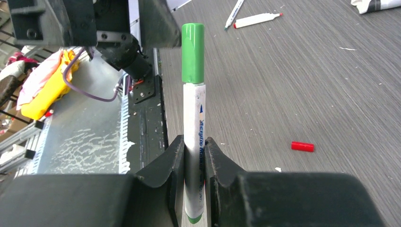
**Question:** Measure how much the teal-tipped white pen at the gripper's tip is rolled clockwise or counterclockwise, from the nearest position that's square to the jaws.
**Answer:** 0°.

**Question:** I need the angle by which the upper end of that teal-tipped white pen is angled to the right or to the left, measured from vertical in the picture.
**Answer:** 0°.

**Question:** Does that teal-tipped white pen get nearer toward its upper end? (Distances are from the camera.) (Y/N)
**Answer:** Y

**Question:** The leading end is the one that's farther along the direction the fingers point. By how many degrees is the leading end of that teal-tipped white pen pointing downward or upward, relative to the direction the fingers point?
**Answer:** Upward by 53°.

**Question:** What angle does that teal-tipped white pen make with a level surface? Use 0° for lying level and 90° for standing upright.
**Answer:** 37°.

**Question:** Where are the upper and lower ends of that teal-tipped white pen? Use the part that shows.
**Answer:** (x=194, y=23) and (x=194, y=223)

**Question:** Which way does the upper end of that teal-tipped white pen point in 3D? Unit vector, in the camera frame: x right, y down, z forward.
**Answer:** x=0.01, y=-0.98, z=-0.21

